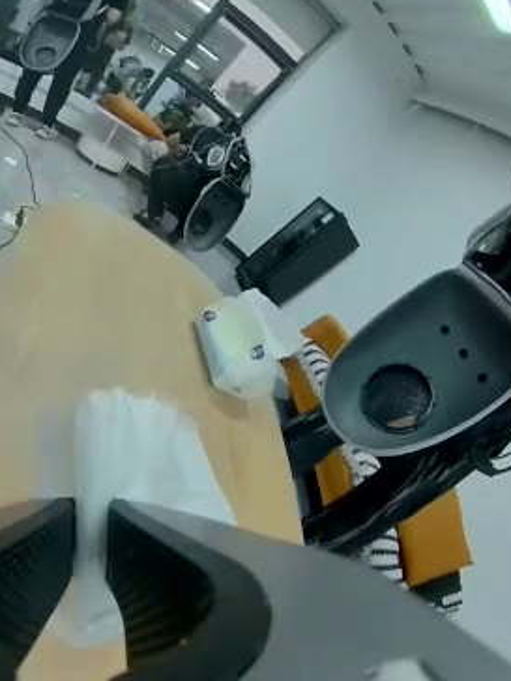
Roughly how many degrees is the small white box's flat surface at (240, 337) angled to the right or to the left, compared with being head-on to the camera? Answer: 0 degrees
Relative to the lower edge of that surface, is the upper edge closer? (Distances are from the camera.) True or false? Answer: false
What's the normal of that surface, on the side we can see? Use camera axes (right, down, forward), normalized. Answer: x=0.05, y=-0.54, z=-0.84
